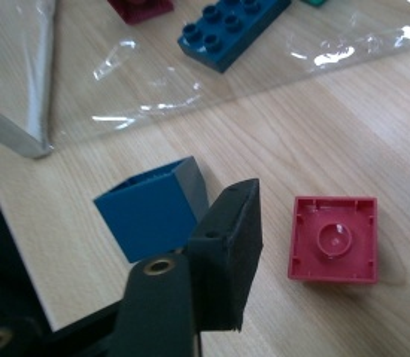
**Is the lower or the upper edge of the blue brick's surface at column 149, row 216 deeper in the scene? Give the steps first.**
Normal (right, down, forward): (-0.19, 0.27, -0.94)
Result: Lower.

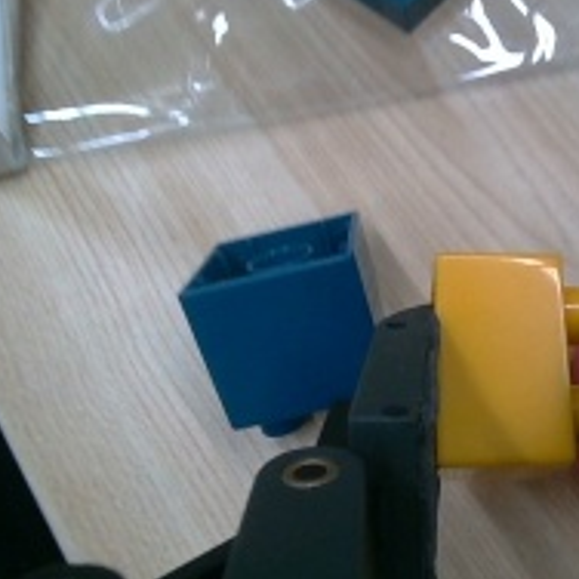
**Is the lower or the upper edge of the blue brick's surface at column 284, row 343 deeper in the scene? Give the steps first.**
Normal (right, down, forward): (-0.11, 0.35, -0.93)
Result: Lower.

